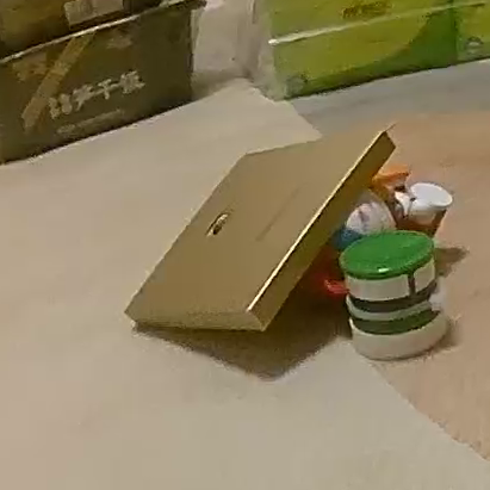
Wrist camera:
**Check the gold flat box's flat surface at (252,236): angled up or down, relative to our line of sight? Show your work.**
Normal (right, down, forward): [-0.62, -0.67, -0.40]
Result: Up.

